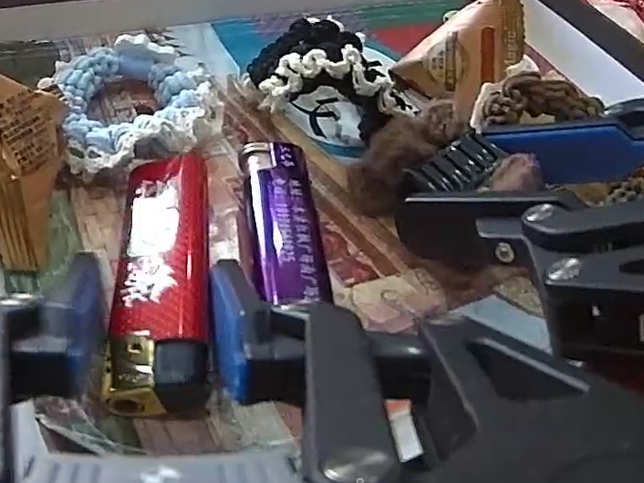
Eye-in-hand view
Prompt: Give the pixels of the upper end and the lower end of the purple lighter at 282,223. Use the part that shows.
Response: 271,140 and 292,307

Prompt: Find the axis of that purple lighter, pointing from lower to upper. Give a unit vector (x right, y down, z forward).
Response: (-0.13, -0.72, 0.68)

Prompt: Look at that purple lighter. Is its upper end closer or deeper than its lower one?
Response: Deeper.

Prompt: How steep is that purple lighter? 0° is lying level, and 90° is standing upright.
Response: 2 deg.

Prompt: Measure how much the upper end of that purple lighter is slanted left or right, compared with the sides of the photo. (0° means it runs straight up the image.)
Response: 7 deg left.

